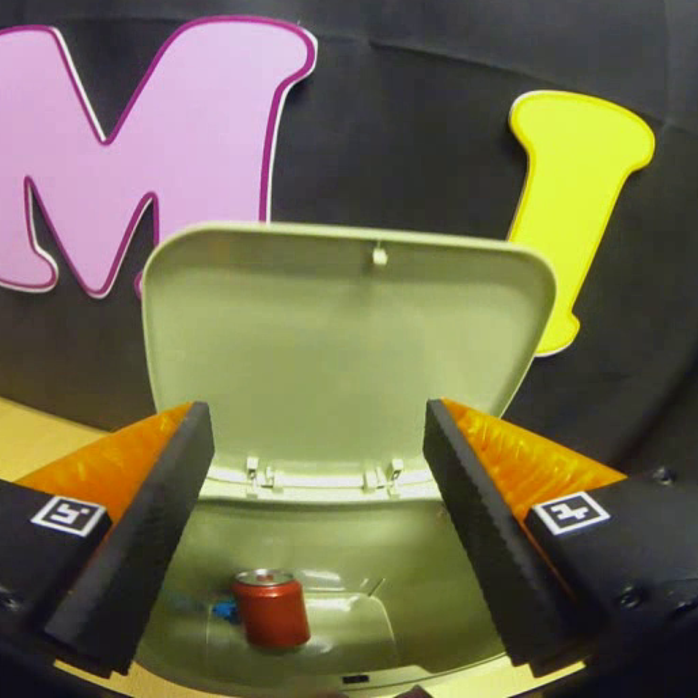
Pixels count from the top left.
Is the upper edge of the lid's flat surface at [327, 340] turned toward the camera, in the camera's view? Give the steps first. Normal (right, down, forward): [0.10, 0.60, -0.79]
Result: yes
